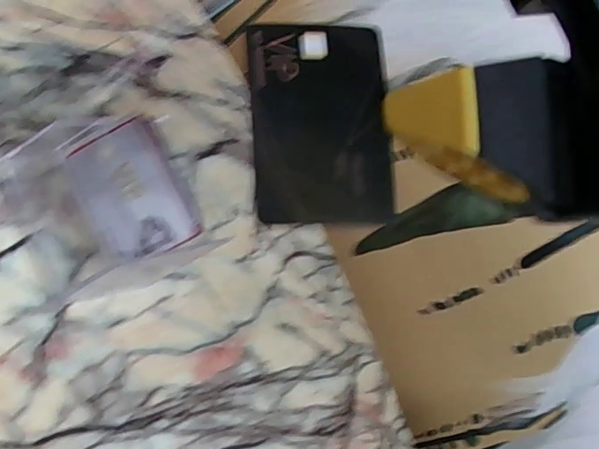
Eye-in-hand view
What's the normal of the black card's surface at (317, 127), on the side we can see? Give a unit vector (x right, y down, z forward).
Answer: [0.07, -0.09, -0.99]
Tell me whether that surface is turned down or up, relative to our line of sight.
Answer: Up
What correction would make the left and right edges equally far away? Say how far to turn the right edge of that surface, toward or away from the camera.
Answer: Turn it toward the camera by 6 degrees
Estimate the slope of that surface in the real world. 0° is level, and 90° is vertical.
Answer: 61 degrees
